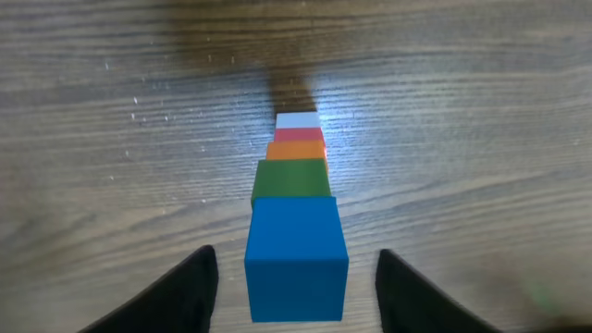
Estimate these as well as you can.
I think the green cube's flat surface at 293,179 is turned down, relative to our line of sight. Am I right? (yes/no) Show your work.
Normal (right, down, forward): [-0.04, -0.85, -0.52]
Result: no
